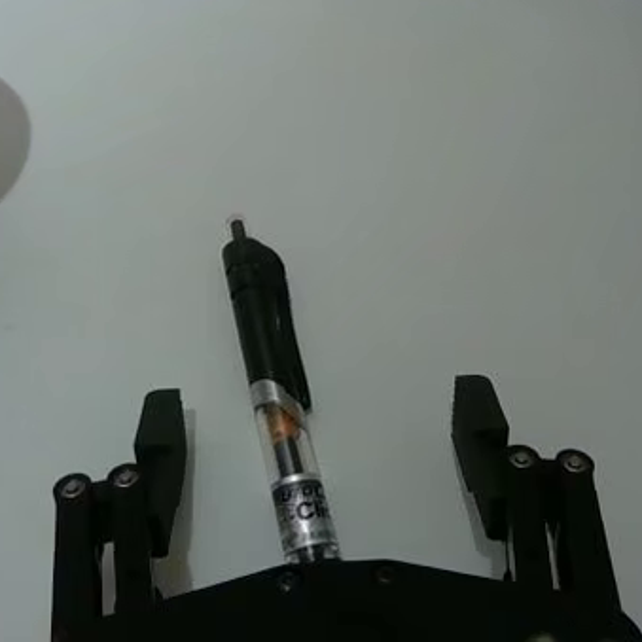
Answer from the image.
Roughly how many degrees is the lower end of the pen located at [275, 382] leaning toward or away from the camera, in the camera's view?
23 degrees toward the camera

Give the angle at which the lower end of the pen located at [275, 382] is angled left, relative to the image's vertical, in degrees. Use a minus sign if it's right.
-11

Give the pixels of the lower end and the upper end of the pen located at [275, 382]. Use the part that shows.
[311, 564] and [243, 217]

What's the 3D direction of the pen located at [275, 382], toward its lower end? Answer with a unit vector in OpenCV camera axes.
[0.22, 0.88, -0.43]

